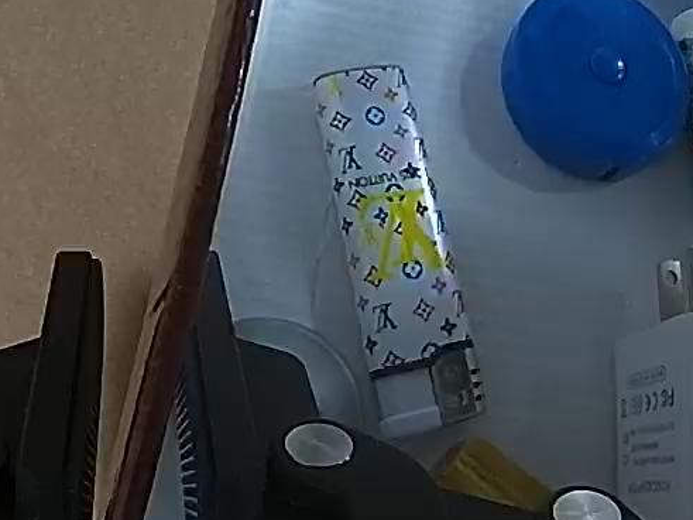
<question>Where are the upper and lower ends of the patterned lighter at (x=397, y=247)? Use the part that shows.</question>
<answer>(x=349, y=66) and (x=438, y=429)</answer>
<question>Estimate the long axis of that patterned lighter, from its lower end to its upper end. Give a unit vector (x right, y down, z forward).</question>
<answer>[-0.22, -0.95, 0.22]</answer>
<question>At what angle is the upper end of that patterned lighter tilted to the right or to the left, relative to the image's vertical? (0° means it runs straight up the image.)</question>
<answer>14° left</answer>
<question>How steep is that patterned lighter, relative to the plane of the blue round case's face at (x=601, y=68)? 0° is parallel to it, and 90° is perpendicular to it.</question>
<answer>2°</answer>
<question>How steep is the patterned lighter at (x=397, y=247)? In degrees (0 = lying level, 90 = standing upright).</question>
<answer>0°</answer>
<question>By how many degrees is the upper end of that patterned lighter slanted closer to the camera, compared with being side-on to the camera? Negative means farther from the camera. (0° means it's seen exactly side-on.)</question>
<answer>-13</answer>
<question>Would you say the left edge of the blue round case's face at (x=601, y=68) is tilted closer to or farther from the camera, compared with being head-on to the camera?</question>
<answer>closer</answer>
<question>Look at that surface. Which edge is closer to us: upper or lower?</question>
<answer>lower</answer>
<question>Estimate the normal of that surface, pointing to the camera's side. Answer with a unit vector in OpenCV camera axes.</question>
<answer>[0.20, -0.24, -0.95]</answer>
